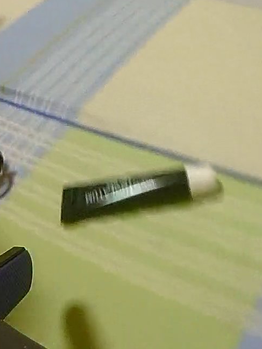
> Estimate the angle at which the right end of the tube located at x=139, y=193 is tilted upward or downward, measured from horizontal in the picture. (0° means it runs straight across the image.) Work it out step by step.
Ends: right x=220, y=177; left x=58, y=208
Result: 11 degrees up
